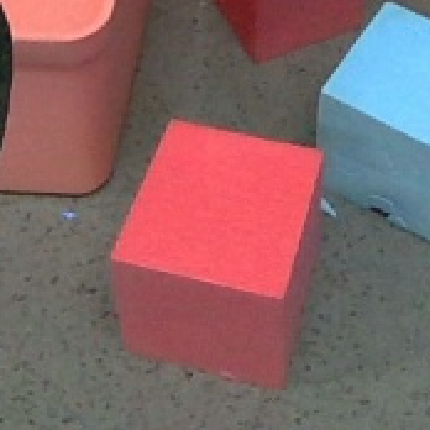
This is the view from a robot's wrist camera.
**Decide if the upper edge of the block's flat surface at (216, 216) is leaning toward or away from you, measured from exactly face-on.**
Away

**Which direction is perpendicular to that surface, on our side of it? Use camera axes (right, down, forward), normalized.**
x=-0.04, y=-0.57, z=-0.82

